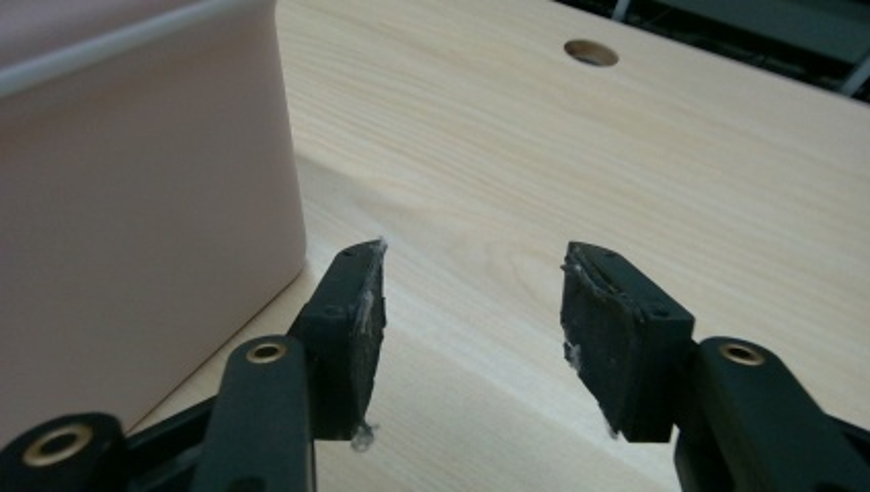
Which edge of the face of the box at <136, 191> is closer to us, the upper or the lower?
The upper edge
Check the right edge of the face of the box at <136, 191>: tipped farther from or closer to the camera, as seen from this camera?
Farther from the camera
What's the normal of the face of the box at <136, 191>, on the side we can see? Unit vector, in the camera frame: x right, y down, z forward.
[0.84, 0.46, -0.28]
